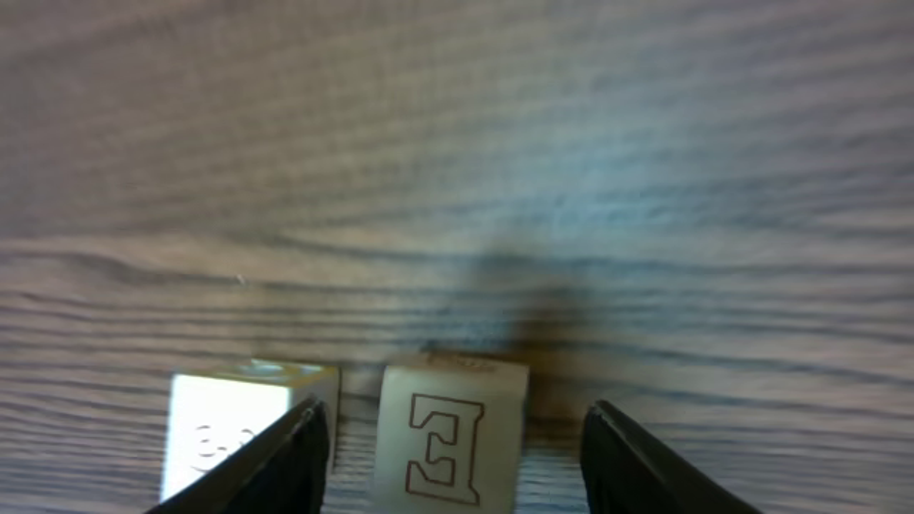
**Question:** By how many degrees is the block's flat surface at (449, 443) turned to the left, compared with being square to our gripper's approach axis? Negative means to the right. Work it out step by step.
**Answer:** Normal (right, down, forward): [-0.16, -0.09, -0.98]
Fingers: [0.00, -0.42, 0.91]
Result: 11

